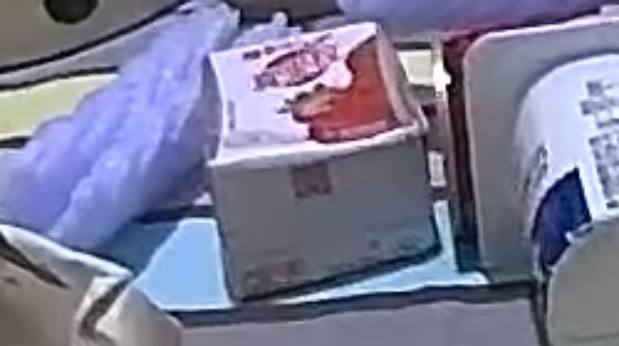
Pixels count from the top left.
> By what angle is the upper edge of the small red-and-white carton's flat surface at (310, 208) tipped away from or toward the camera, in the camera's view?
25° toward.
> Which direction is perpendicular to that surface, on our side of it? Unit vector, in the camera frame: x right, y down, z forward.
[0.08, 0.41, -0.91]
